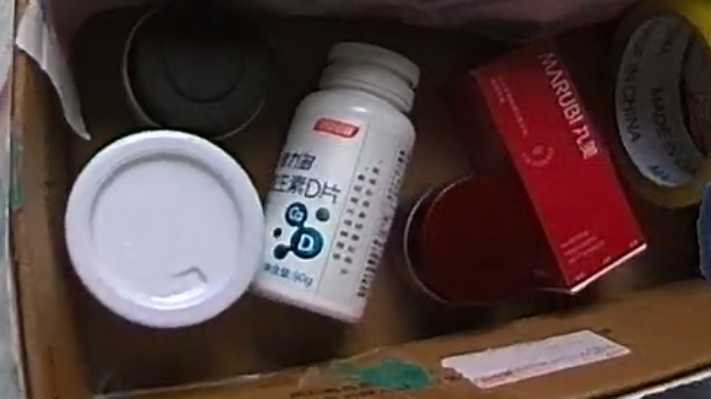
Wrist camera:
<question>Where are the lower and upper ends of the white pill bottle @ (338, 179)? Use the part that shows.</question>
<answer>(300, 311) and (374, 46)</answer>
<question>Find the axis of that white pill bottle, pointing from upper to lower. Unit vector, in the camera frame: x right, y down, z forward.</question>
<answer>[-0.25, 0.95, -0.20]</answer>
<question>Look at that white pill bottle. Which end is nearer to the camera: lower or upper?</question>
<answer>lower</answer>
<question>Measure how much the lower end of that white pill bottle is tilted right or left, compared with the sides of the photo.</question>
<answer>left by 16°</answer>
